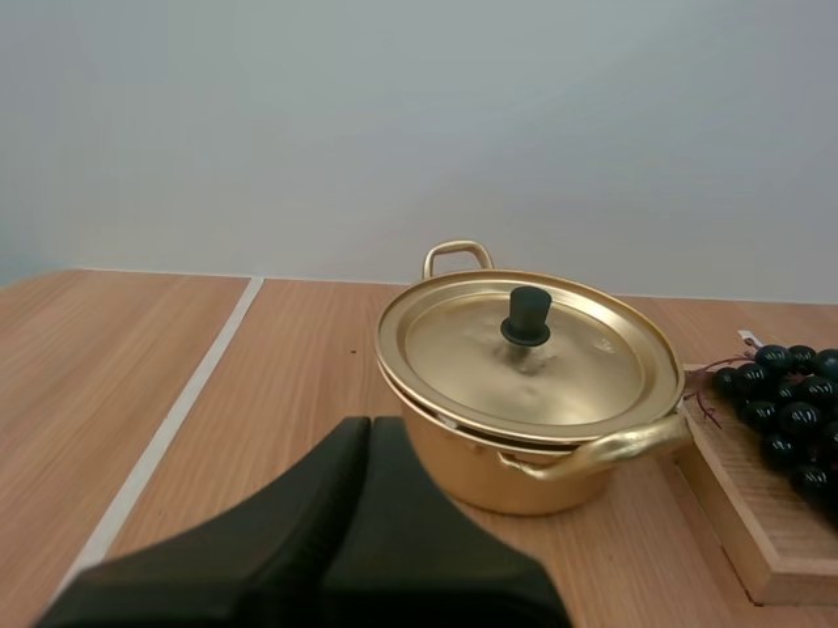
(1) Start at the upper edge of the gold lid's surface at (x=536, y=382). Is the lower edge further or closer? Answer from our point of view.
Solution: Closer.
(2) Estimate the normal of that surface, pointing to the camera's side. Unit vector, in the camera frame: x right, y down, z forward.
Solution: [0.04, -0.87, -0.50]
